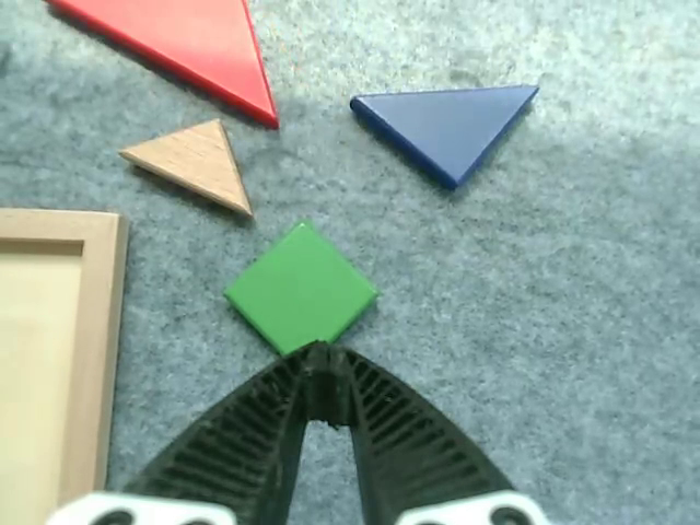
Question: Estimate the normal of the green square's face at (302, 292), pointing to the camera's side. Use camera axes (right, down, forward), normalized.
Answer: [0.04, -0.18, -0.98]

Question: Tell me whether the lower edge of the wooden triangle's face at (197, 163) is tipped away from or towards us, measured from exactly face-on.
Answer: towards

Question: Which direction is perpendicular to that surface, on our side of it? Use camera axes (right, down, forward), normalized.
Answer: [0.05, -0.21, -0.98]

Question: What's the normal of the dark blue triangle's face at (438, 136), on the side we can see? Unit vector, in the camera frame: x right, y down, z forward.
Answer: [0.09, -0.19, -0.98]

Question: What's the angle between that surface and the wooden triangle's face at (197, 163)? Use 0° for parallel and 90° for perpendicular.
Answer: 2°

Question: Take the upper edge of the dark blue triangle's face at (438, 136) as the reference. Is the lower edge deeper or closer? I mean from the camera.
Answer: closer

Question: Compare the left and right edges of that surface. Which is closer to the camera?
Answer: left

